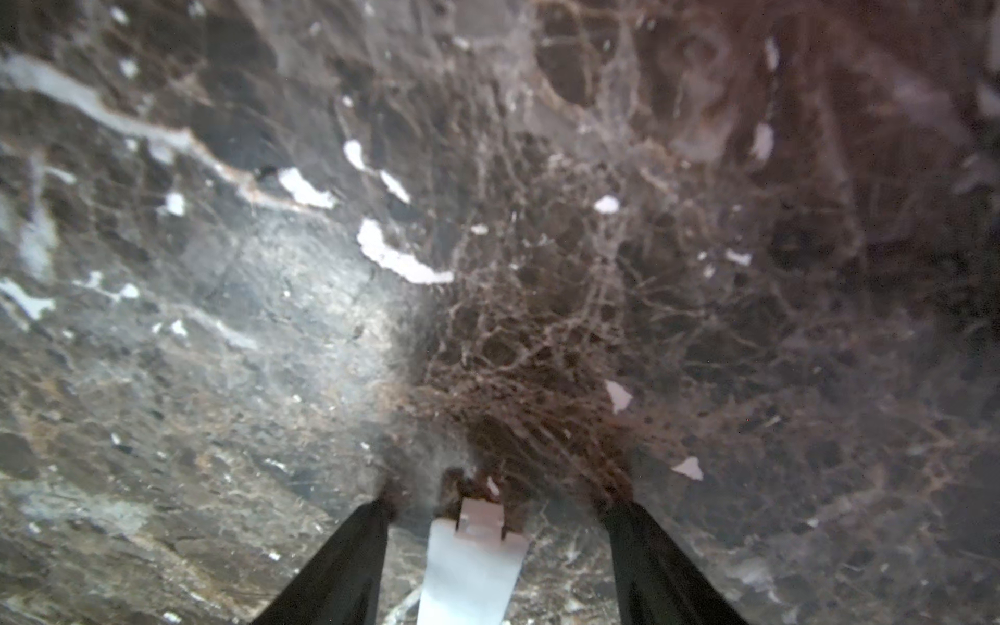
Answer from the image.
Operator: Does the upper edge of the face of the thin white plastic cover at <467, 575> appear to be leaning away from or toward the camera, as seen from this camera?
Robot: toward
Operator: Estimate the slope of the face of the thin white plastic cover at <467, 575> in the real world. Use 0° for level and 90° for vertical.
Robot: 4°
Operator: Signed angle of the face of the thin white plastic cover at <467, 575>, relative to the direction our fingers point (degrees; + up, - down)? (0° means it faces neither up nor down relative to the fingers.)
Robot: 3
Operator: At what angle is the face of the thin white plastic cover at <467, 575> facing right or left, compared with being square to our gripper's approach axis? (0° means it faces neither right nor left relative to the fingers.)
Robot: left by 5°
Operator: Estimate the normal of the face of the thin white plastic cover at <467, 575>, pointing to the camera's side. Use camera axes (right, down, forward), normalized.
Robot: x=-0.07, y=0.38, z=-0.92
